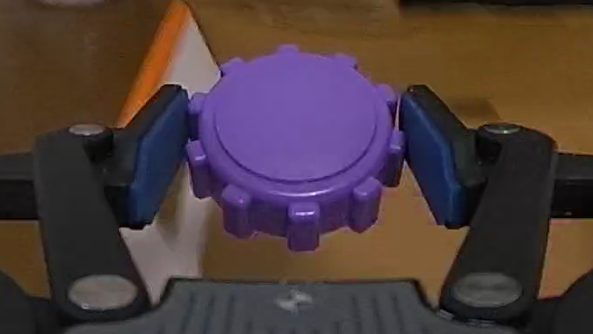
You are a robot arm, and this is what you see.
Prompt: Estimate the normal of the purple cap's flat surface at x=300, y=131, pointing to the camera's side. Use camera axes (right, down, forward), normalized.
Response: [0.00, -0.53, -0.85]

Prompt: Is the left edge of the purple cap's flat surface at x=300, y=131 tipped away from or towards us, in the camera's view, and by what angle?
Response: 0 degrees

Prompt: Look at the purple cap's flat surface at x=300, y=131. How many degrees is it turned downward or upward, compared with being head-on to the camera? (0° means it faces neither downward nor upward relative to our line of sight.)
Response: up by 35 degrees

